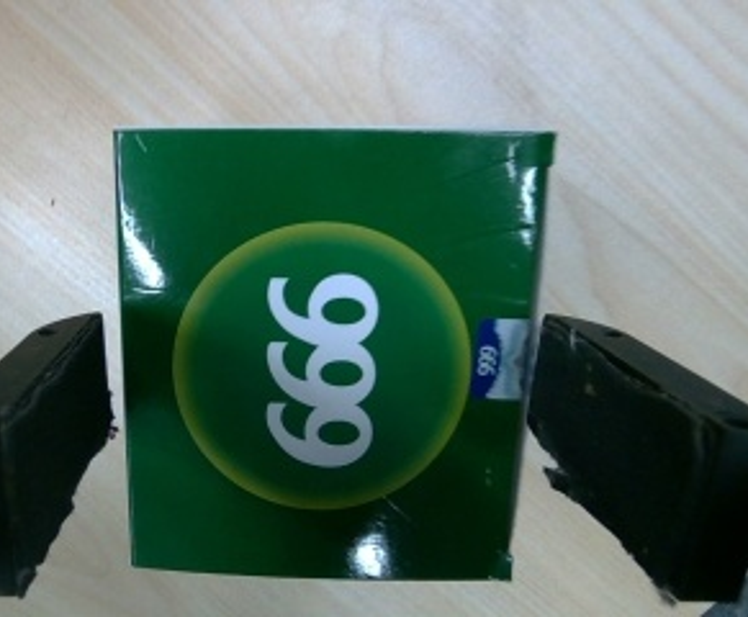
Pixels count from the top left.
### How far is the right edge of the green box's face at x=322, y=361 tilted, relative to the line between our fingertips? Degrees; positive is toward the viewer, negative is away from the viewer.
2

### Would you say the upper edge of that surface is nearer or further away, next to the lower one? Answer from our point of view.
nearer

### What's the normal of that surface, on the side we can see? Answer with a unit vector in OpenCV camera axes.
[0.15, 0.18, -0.97]

